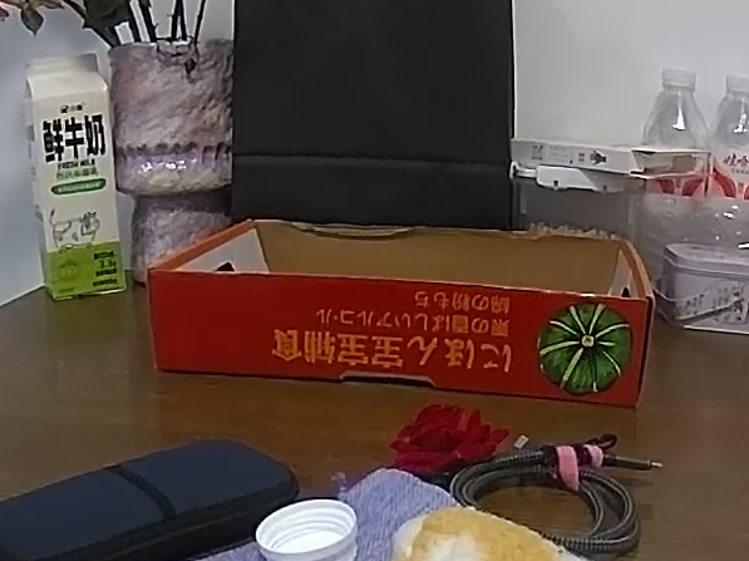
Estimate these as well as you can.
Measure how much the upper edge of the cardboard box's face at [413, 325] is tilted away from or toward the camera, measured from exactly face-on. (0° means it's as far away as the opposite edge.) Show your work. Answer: Normal (right, down, forward): (-0.19, 0.24, -0.95)
Result: Toward by 17 degrees.
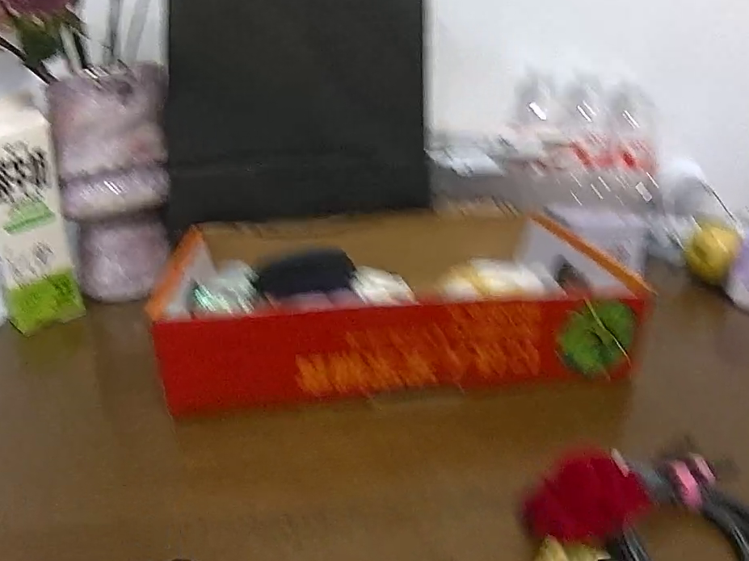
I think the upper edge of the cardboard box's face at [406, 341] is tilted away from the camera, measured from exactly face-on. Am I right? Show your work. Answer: Normal (right, down, forward): (0.14, 0.35, -0.93)
Result: No.
